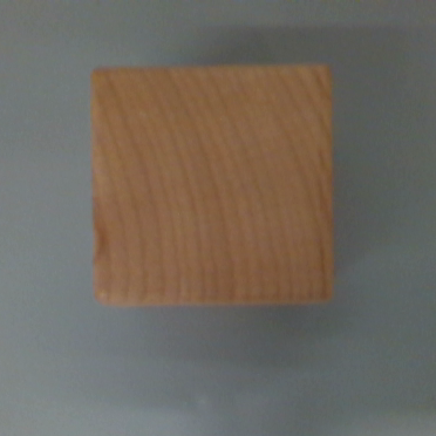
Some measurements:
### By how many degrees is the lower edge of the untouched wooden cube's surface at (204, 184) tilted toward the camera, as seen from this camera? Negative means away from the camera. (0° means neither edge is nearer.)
7

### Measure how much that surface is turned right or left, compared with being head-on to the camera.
left by 2°

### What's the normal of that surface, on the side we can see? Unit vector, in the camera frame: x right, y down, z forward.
[-0.01, -0.08, -1.00]

